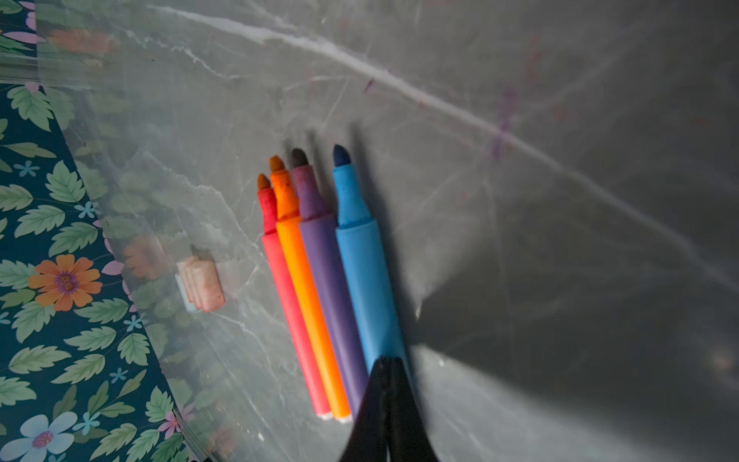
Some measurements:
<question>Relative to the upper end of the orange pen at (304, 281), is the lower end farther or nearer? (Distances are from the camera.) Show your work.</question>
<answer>Ends: lower (341, 420); upper (271, 156)
Axis, upper to lower (right, down, forward): [0.23, 0.96, 0.15]
Result: farther</answer>
